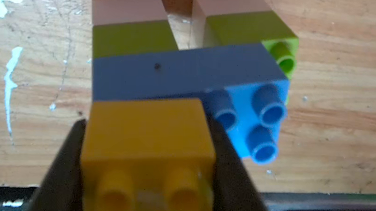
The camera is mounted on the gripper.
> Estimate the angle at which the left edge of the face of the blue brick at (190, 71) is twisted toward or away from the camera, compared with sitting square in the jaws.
0°
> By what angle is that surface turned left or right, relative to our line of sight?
right by 6°
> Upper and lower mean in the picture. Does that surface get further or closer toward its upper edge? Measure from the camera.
further
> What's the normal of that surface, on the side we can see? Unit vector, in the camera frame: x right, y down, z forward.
(0.07, -0.67, -0.74)
